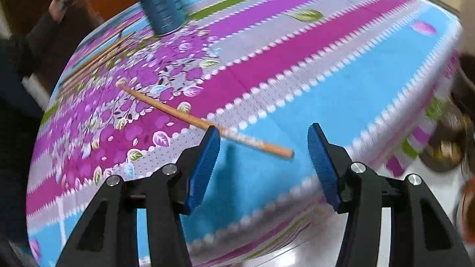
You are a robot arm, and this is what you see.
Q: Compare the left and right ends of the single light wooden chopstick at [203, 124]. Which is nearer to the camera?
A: right
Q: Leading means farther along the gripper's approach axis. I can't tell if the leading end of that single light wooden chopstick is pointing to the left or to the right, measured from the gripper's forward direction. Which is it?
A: left
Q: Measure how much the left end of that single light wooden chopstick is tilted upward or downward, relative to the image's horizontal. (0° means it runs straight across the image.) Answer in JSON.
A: {"direction": "up", "degrees": 22}
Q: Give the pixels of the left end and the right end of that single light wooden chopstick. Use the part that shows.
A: [117, 84] and [294, 155]
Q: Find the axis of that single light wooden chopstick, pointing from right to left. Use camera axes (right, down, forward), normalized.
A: [-0.84, -0.29, 0.45]
